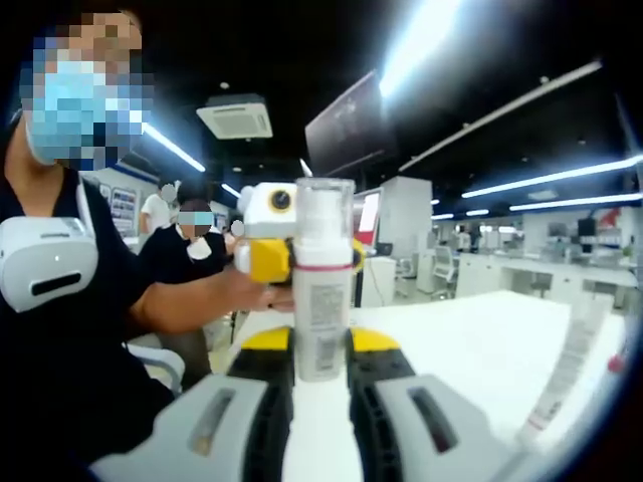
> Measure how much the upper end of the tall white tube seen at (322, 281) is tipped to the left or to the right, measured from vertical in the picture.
Right by 3 degrees
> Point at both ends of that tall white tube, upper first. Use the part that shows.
(328, 179) and (316, 381)
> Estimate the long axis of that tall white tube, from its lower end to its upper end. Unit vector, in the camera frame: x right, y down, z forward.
x=0.05, y=-1.00, z=-0.05
